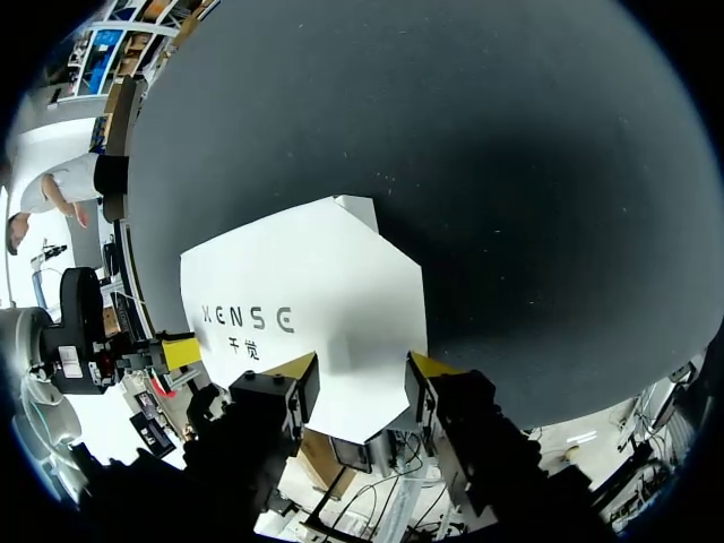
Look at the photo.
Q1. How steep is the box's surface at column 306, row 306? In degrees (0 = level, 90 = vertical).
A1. 5°

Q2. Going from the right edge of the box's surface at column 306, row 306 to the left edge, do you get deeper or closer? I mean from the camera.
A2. Deeper

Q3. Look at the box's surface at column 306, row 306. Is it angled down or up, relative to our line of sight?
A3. Down

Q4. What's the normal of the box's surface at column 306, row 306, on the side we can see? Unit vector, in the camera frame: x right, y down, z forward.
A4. (-0.42, 0.13, -0.90)

